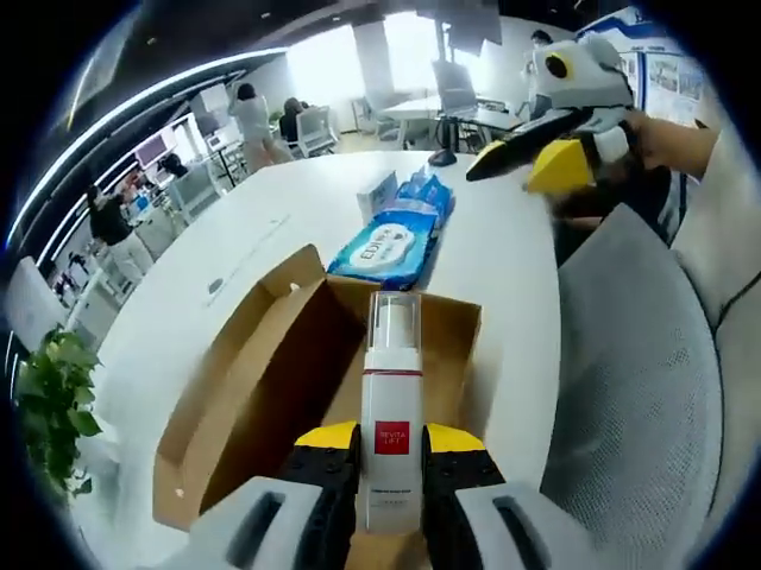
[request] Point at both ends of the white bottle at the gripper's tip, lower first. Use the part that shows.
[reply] <390, 533> and <394, 292>
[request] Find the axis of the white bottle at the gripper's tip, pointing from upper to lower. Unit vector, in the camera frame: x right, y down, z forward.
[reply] (-0.04, 0.86, -0.50)
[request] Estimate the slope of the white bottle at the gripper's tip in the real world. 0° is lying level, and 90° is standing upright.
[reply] 12 deg.
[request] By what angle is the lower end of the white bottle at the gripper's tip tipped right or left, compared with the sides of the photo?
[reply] Left by 1 deg.
